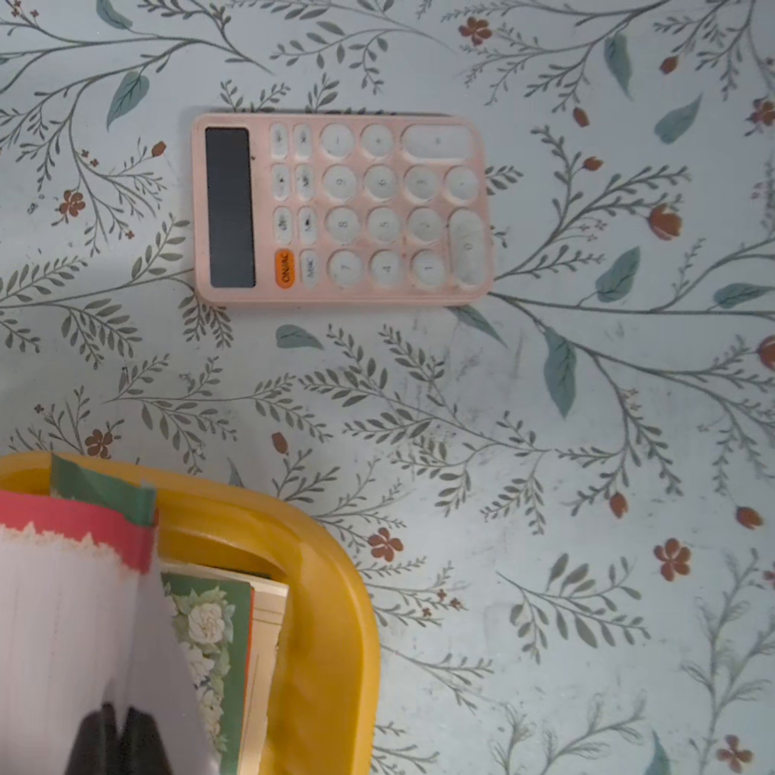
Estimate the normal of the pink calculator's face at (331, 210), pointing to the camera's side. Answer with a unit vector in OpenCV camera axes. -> (0.47, -0.21, -0.85)
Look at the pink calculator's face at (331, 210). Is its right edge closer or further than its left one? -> Further.
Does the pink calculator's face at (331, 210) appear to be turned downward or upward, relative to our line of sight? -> Up.
